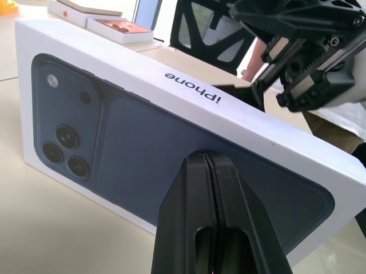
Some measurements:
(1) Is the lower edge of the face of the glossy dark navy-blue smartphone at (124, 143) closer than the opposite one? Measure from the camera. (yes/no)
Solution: No.
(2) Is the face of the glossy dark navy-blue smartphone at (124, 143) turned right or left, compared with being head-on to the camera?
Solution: Left.
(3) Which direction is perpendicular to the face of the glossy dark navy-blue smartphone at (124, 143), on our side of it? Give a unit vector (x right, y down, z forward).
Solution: [-0.27, 0.41, -0.87]
